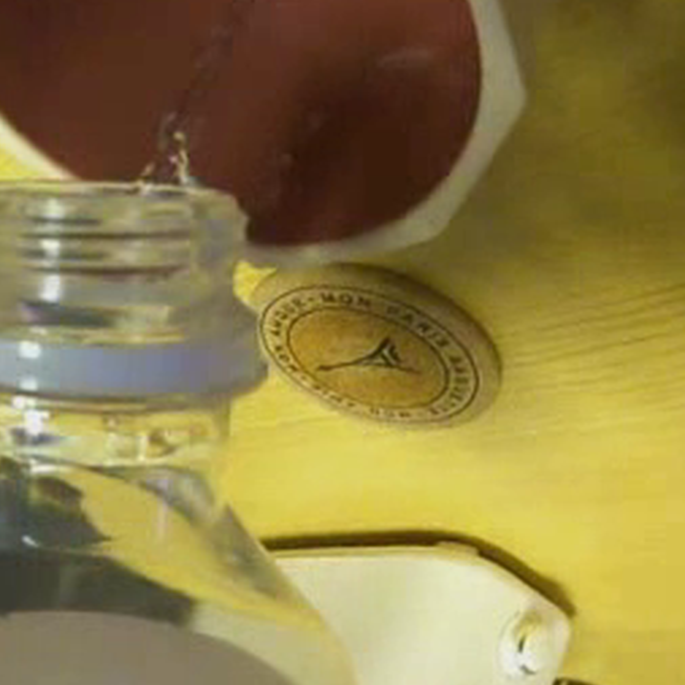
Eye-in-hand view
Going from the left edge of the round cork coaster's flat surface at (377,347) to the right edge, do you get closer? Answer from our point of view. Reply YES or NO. YES
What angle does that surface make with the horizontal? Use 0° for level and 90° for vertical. 1°
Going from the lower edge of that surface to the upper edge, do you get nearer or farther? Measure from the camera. nearer
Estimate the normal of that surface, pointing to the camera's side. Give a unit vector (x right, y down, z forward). x=-0.34, y=0.77, z=-0.54
